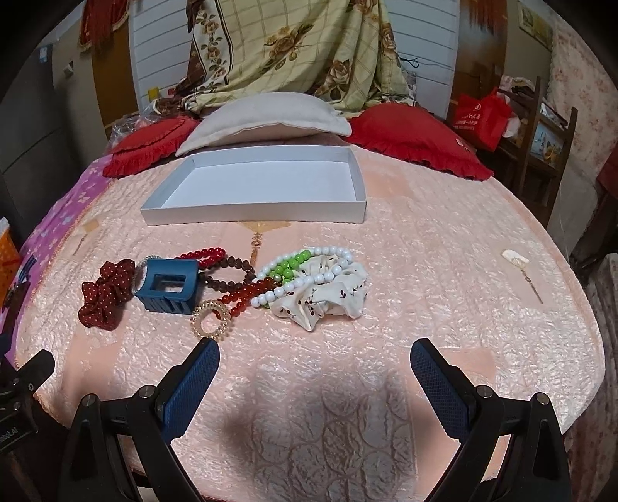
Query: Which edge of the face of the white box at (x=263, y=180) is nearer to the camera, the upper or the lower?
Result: The lower edge
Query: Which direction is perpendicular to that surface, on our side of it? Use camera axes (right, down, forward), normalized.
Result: (0.00, -0.70, -0.71)
